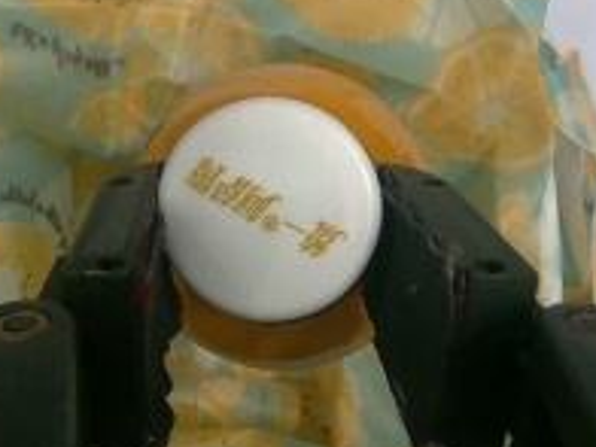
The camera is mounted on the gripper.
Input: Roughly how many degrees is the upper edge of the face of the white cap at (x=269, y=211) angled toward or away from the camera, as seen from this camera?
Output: away by 1 deg
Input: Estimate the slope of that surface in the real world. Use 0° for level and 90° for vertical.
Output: 2 deg
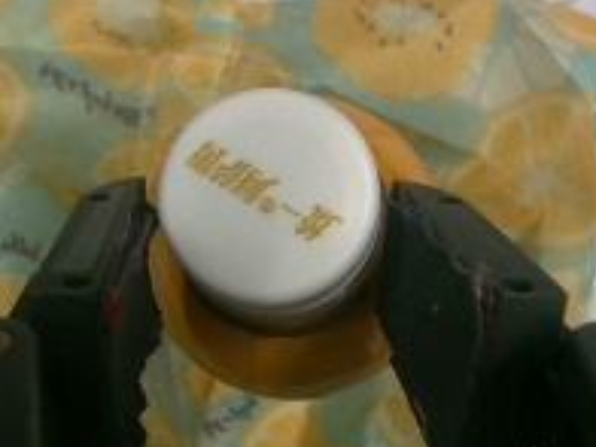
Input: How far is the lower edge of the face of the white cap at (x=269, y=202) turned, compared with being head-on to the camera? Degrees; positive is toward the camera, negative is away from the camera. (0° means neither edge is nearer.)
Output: 8
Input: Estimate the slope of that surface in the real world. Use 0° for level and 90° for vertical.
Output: 6 deg
